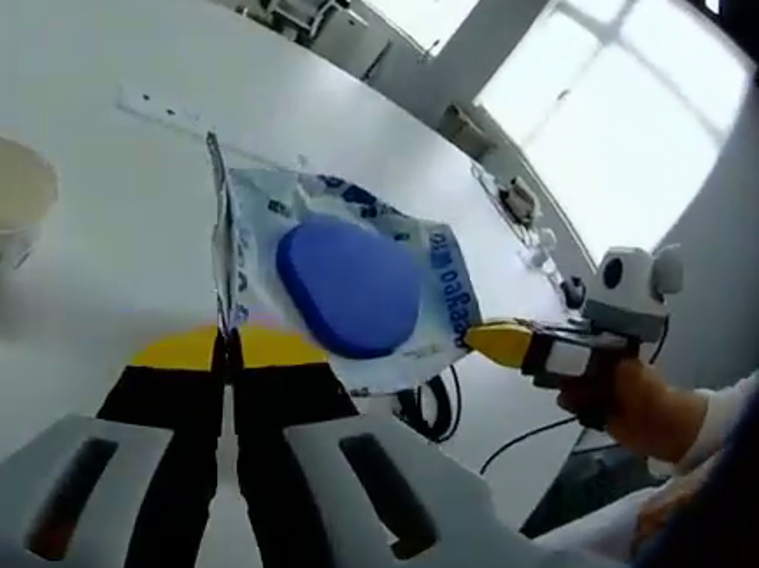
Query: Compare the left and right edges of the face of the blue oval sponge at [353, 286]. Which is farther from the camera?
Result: the right edge
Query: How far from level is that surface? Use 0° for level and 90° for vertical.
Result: 8 deg
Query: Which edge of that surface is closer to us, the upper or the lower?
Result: the lower edge
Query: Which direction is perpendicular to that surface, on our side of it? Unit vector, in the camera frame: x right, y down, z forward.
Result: x=0.72, y=-0.39, z=-0.58
